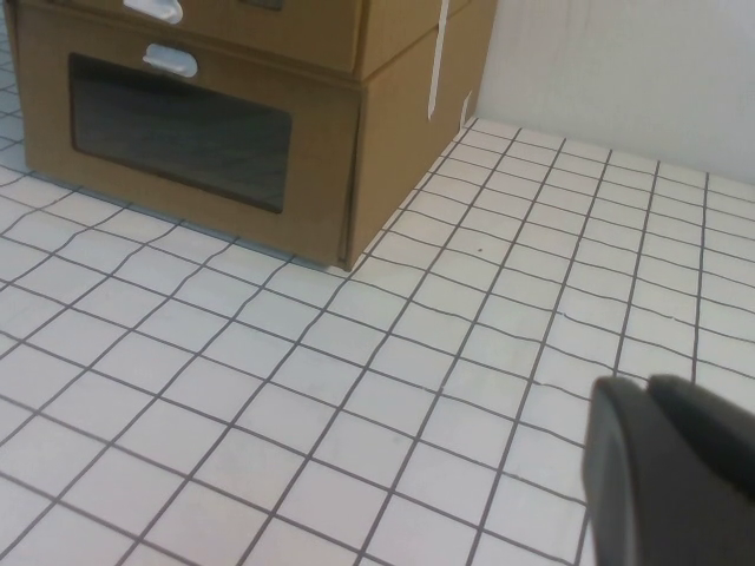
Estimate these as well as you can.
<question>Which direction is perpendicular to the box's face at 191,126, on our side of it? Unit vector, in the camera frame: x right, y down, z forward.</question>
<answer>(-0.39, 0.48, -0.79)</answer>
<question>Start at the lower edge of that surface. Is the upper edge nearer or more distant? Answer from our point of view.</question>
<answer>Nearer.</answer>
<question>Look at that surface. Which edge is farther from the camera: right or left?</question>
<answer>Left.</answer>
